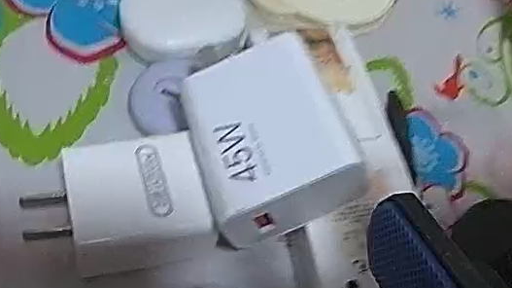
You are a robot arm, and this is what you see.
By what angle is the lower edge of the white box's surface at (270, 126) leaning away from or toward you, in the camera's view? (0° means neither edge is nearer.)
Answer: 30 degrees toward me
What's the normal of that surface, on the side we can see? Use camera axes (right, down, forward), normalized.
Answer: [-0.22, -0.46, -0.86]
